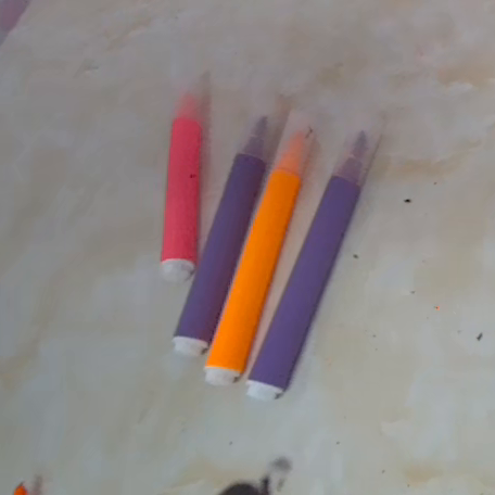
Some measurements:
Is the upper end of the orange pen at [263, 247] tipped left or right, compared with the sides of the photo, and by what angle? Right by 18°
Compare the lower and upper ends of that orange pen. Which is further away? The upper end
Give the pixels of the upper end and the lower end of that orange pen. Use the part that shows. [303, 122] and [218, 384]
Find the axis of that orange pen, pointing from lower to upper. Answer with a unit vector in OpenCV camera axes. [0.27, -0.91, 0.31]
